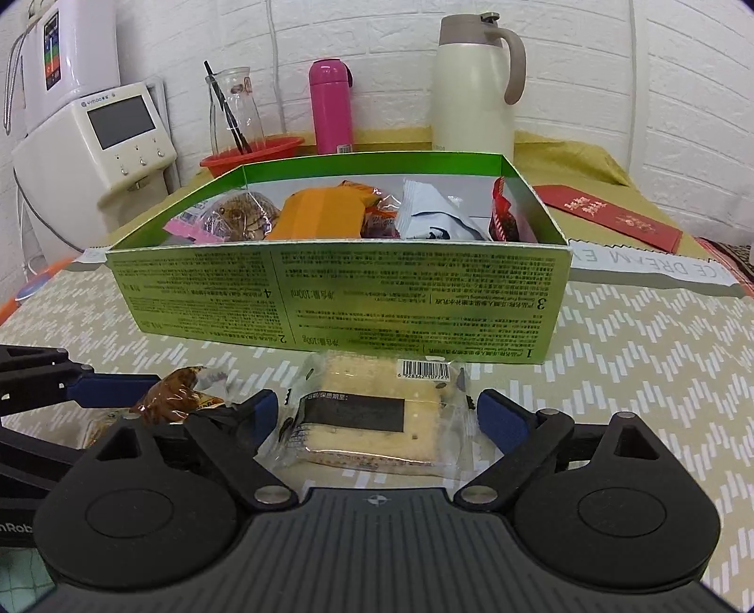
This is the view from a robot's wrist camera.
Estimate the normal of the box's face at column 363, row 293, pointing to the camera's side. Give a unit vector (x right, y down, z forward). [-0.18, 0.60, -0.78]
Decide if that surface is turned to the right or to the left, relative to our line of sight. To the left.
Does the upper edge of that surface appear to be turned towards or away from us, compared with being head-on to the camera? Towards us.
